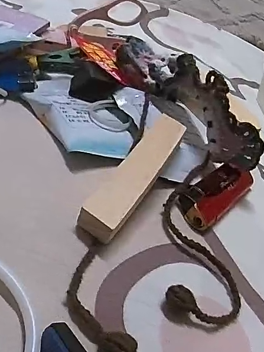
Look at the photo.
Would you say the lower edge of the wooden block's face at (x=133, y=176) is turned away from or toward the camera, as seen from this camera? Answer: Toward
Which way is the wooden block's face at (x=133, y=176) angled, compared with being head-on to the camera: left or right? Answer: Right
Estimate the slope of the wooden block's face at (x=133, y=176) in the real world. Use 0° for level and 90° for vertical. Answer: 10°
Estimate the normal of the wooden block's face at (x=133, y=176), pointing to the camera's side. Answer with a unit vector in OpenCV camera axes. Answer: [0.27, -0.68, -0.68]
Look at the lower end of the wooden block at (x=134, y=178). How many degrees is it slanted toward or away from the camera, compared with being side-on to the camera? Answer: 48° toward
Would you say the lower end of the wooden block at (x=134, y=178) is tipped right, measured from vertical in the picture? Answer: No
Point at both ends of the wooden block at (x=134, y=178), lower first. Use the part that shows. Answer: (x=89, y=235) and (x=175, y=118)
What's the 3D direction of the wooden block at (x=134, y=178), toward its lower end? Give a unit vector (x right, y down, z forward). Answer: [-0.44, 0.54, -0.72]
